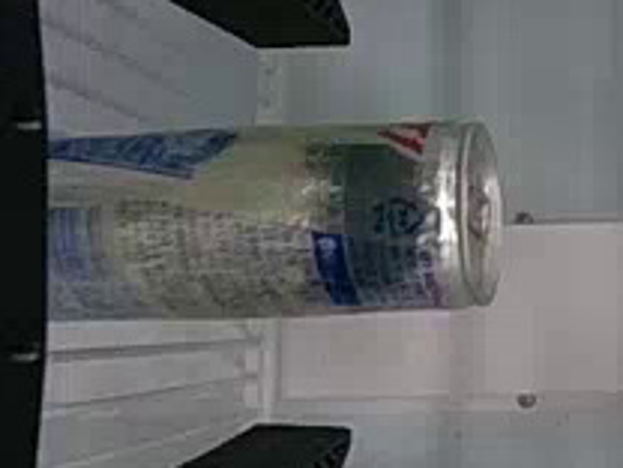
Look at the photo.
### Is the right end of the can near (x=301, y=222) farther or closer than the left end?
closer

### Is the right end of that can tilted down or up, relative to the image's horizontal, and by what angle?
up by 1 deg

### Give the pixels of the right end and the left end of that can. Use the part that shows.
(x=502, y=219) and (x=44, y=226)

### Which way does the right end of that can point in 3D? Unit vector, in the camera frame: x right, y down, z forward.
x=0.93, y=-0.01, z=-0.36

